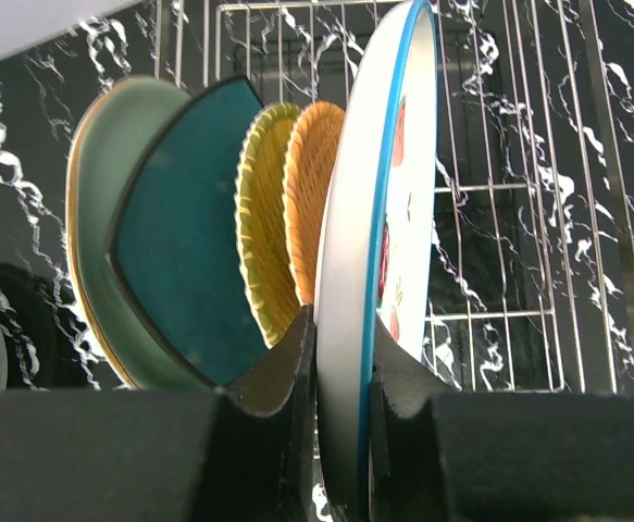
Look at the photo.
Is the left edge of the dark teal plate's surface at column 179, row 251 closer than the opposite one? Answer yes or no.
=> yes
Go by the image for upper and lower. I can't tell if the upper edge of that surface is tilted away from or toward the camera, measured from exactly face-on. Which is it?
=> away
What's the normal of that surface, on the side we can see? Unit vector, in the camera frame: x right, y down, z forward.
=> [0.91, -0.13, -0.40]
